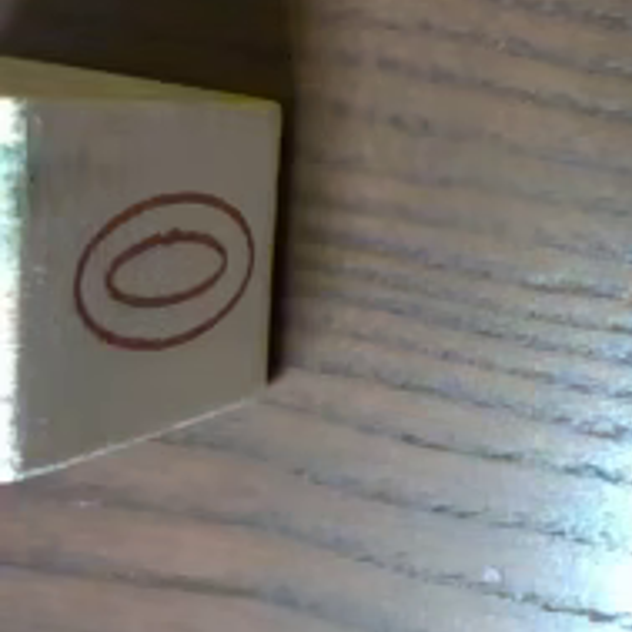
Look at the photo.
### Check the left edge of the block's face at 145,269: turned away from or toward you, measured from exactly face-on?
Toward.

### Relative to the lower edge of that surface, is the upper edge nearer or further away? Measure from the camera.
Nearer.

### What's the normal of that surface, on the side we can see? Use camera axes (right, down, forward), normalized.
x=0.83, y=0.15, z=-0.54

